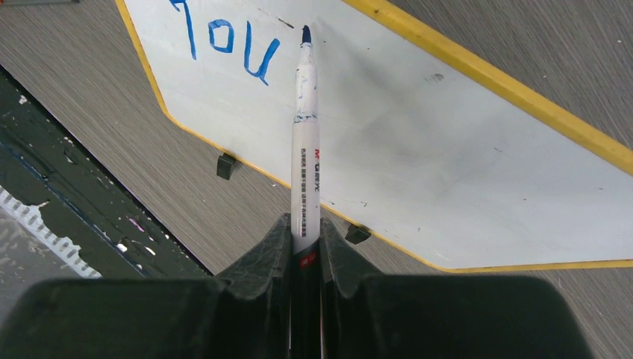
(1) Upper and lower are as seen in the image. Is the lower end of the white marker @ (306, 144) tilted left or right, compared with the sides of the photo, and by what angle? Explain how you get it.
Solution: Ends: lower (305, 253); upper (306, 26)
Result: 0 degrees
